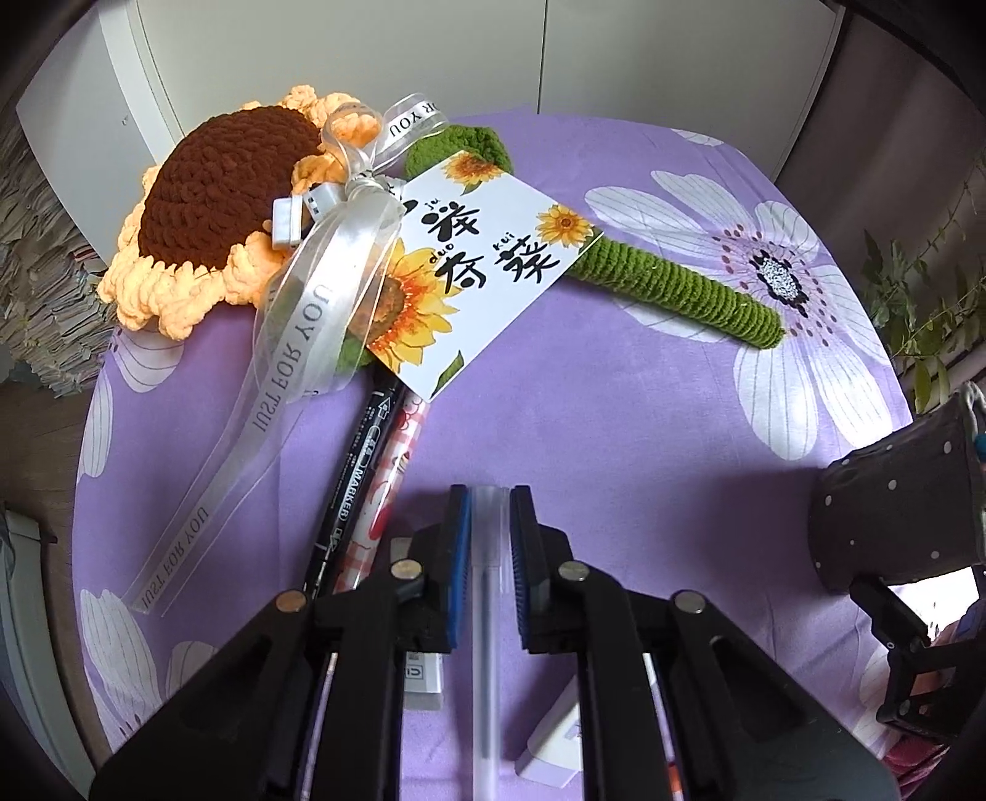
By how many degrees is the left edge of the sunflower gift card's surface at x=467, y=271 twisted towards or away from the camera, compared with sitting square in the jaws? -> 3° towards.
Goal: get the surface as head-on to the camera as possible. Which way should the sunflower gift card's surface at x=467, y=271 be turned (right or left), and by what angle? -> 0°.
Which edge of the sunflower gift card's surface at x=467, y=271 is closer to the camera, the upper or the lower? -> Lower.
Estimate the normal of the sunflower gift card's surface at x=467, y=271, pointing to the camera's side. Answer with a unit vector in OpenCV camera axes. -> x=0.06, y=-0.28, z=-0.96
